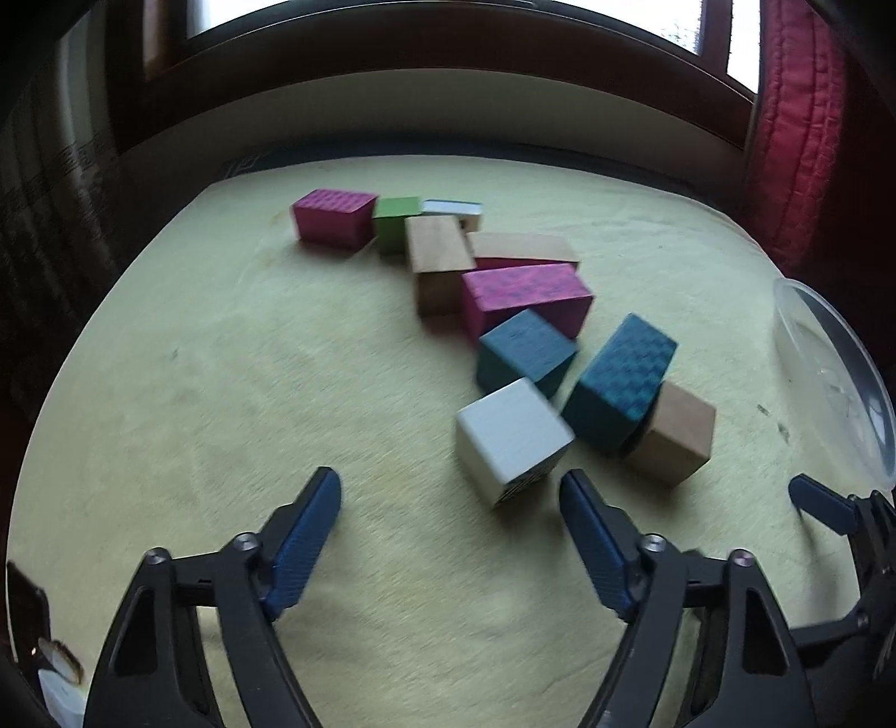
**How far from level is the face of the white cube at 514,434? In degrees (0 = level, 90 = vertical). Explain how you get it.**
Normal (right, down, forward): x=0.02, y=-0.62, z=-0.79
Up: x=0.04, y=-0.62, z=-0.79
Result: 1 degree

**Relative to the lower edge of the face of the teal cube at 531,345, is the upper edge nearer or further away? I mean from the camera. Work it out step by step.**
Normal (right, down, forward): x=0.02, y=-0.60, z=-0.80
Result: further away

